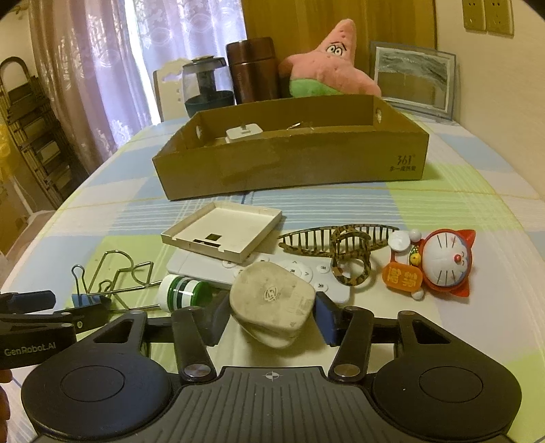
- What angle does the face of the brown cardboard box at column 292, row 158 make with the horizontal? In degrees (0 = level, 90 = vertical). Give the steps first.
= Normal (right, down, forward): x=-0.02, y=0.64, z=-0.77
Up: x=-0.12, y=-0.76, z=-0.64
Result: 90 degrees.
